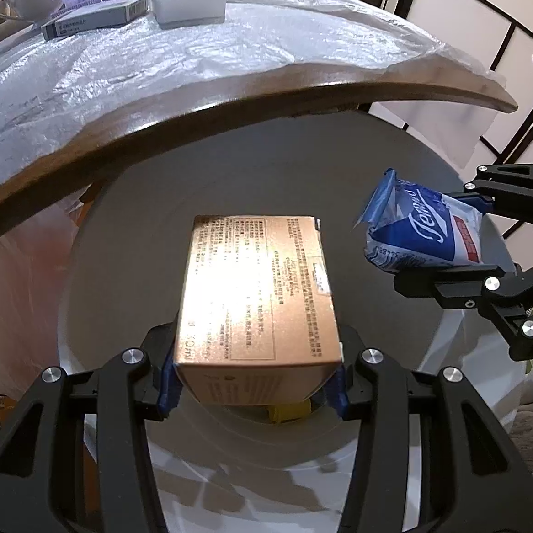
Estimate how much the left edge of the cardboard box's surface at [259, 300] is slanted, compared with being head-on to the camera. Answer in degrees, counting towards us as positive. 4
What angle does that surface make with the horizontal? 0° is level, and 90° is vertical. 11°
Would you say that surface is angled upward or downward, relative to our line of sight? Up
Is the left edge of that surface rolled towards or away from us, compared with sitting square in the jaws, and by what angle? 1° towards
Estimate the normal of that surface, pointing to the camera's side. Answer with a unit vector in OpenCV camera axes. x=0.08, y=-0.59, z=-0.80
